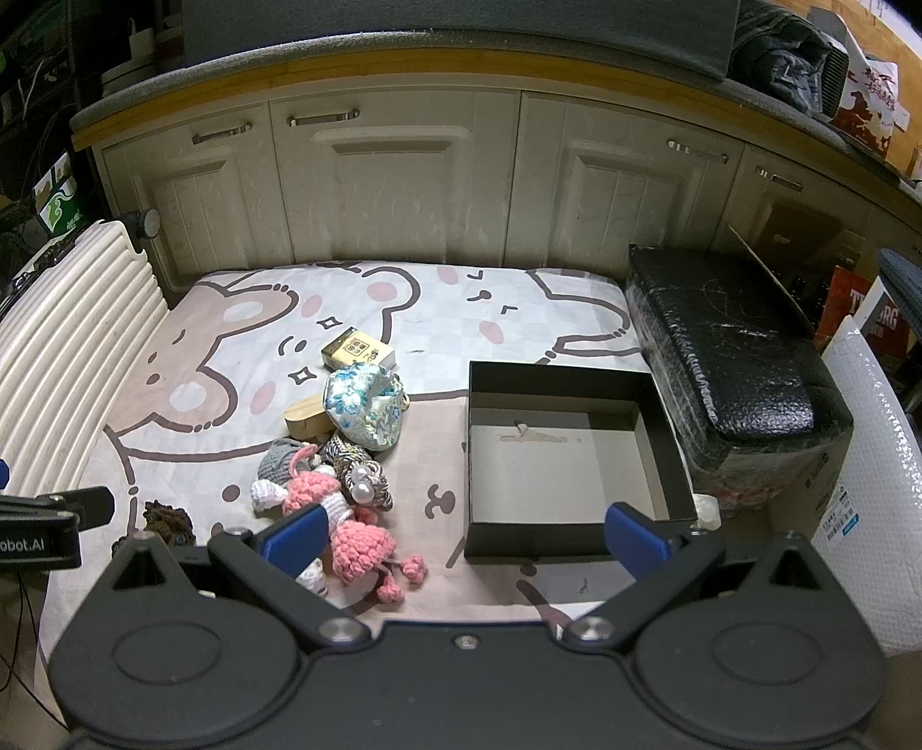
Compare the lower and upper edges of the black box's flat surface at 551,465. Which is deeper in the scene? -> upper
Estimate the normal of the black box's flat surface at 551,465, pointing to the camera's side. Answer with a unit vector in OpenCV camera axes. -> [0.04, -0.68, -0.73]
